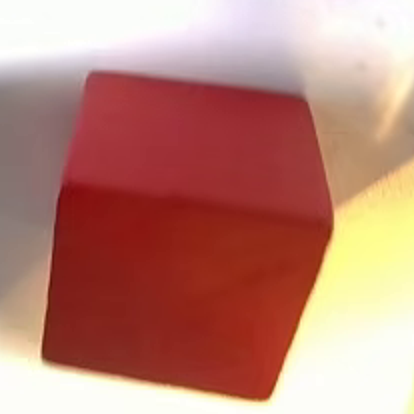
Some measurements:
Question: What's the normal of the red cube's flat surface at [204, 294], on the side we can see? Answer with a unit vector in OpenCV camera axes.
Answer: [0.05, 0.53, -0.84]

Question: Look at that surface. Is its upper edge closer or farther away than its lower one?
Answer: Closer.

